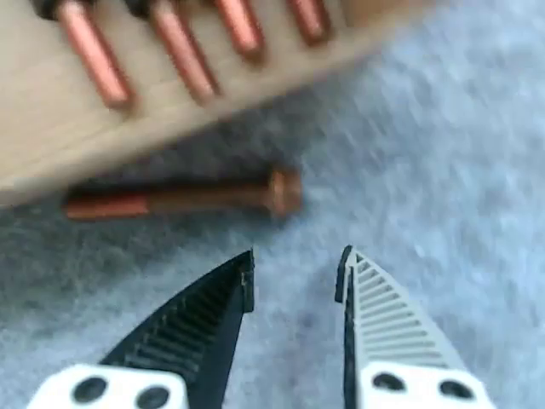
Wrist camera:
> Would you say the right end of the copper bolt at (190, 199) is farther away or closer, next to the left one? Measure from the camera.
closer
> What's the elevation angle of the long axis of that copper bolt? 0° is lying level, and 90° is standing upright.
5 degrees
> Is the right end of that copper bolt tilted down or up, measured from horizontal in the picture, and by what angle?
up by 5 degrees
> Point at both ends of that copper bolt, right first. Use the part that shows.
(301, 190) and (64, 211)
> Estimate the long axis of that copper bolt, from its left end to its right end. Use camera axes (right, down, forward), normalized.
[0.99, -0.09, -0.09]
